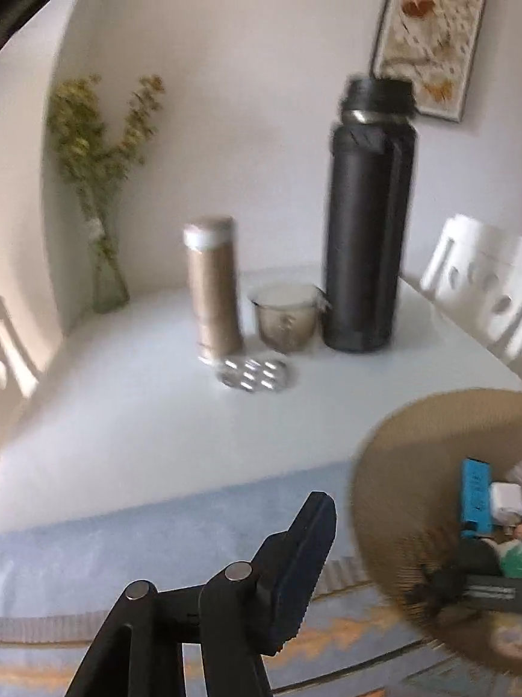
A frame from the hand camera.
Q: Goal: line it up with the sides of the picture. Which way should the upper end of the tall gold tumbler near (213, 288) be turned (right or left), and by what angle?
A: Turn it 6° right
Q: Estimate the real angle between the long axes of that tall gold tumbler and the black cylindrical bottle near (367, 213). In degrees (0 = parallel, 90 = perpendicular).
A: 2°
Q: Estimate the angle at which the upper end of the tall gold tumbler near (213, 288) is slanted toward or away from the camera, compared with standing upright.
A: 0°
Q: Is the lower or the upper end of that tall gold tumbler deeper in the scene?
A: Lower
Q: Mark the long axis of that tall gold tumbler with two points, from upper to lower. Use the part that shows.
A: (208, 217) and (223, 359)
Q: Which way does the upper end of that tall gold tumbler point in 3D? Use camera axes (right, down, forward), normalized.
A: (-0.12, -0.88, -0.46)
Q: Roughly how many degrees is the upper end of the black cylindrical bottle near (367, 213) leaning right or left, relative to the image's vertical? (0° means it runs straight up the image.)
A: 5° right
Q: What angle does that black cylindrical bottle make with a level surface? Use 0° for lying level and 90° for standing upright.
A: 88°
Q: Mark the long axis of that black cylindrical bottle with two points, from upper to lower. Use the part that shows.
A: (383, 77) and (358, 352)
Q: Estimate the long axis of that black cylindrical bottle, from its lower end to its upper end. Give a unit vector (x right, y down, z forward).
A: (-0.10, -0.90, -0.43)
